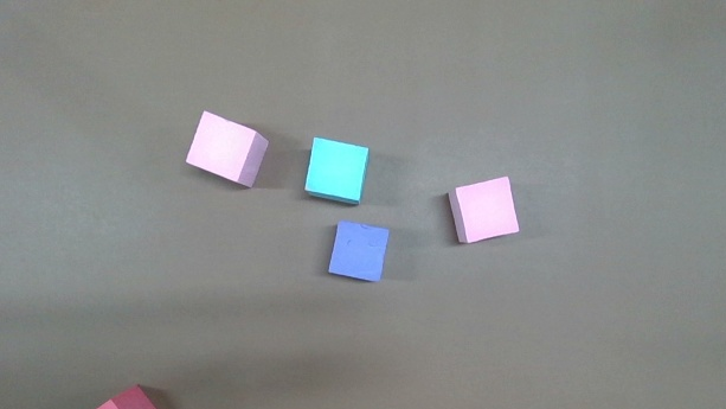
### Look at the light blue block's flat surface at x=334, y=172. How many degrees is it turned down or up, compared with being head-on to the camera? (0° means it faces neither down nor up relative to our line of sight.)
Up by 9°.

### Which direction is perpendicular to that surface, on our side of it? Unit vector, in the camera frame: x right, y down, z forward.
(-0.04, -0.08, -1.00)

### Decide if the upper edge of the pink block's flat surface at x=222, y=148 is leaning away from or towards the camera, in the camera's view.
Away.

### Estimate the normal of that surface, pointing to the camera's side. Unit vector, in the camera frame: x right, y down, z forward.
(-0.02, -0.09, -1.00)

